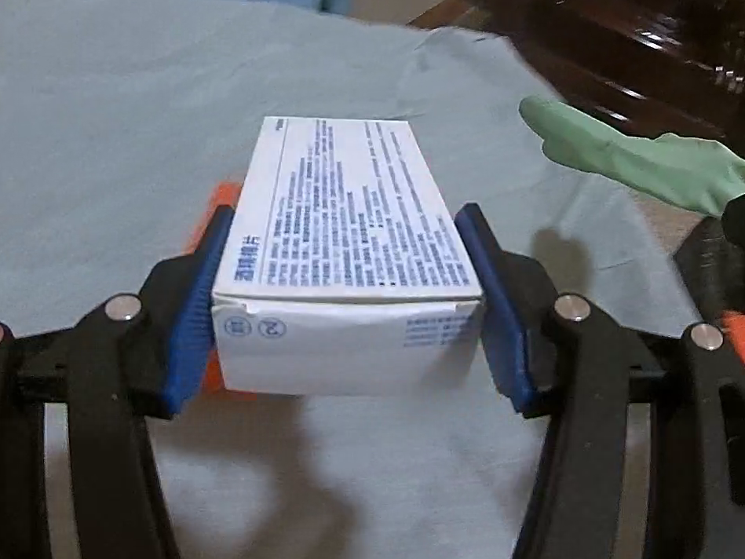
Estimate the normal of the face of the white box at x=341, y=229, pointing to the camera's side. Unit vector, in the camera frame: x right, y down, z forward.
[0.08, -0.77, -0.64]
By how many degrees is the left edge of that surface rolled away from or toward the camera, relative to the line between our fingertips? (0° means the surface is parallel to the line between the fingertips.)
Toward by 2°
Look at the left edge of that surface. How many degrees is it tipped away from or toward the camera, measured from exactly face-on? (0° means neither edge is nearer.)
Toward by 5°
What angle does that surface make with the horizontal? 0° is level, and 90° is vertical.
16°
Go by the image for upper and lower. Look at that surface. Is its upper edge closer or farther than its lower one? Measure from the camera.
Farther
